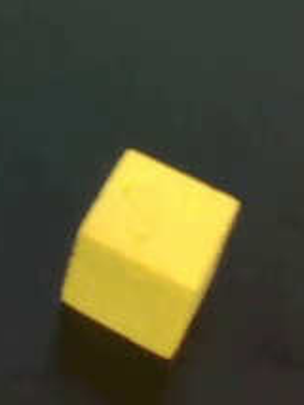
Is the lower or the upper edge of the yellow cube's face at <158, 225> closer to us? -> Lower
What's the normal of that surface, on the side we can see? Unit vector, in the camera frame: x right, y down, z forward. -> (0.24, -0.60, -0.76)
